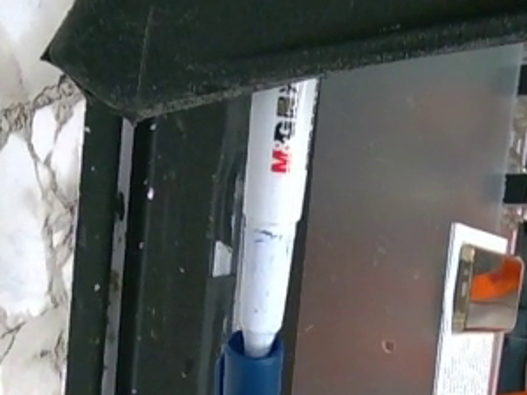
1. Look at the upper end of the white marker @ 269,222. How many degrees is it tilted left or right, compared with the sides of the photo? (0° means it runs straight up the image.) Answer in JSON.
{"direction": "right", "degrees": 7}
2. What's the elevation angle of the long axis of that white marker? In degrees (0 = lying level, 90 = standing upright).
15°
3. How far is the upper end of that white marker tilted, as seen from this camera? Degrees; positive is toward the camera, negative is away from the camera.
20
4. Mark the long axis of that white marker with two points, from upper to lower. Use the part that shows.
286,77 and 254,357
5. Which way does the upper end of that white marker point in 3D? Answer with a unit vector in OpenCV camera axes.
x=0.11, y=-0.95, z=-0.30
